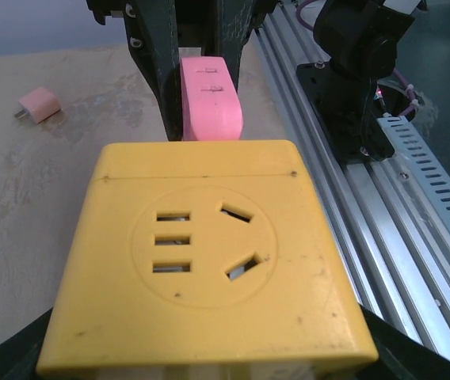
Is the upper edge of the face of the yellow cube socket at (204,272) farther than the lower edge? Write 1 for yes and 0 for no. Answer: 1
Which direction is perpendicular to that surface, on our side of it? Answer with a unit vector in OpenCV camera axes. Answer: [0.04, -0.68, -0.73]
